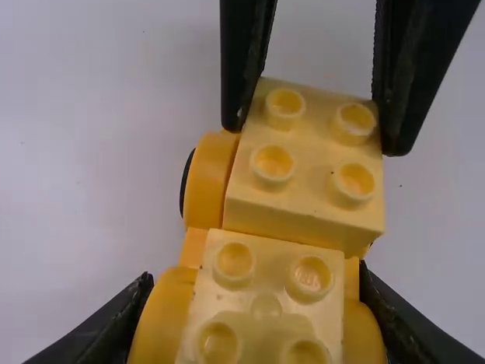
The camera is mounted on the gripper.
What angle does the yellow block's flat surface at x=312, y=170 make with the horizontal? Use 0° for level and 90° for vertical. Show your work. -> Normal (right, down, forward): (0.03, -0.41, -0.91)
Up: (0.01, -0.50, -0.86)
Result: 6 deg
